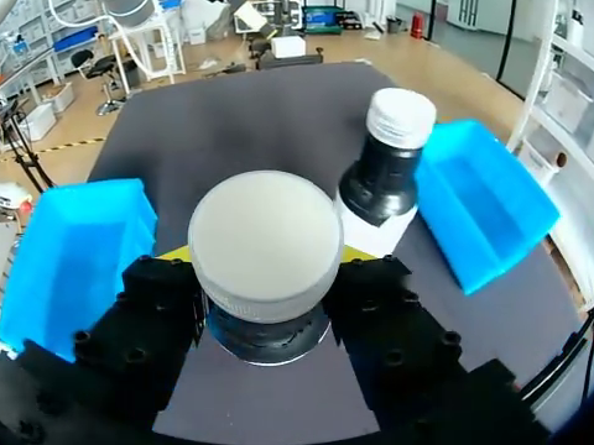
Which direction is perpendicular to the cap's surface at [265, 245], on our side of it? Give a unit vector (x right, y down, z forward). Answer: (0.10, -0.37, -0.92)
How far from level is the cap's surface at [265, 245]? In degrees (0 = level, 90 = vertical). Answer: 14°
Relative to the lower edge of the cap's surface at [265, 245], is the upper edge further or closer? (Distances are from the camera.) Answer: further
